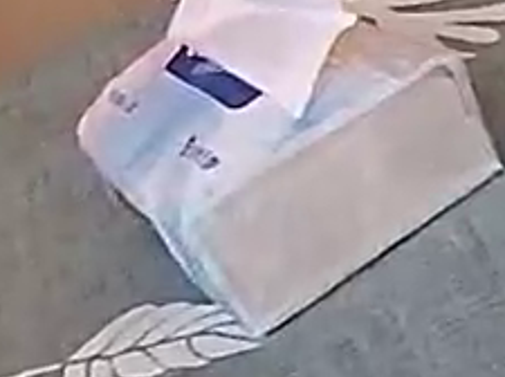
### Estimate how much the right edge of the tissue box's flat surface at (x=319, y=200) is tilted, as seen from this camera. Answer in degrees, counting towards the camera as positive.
-22

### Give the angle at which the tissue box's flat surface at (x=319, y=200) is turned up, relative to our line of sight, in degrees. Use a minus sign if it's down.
-13

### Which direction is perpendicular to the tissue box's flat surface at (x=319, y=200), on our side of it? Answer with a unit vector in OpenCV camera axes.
x=0.33, y=0.19, z=-0.93

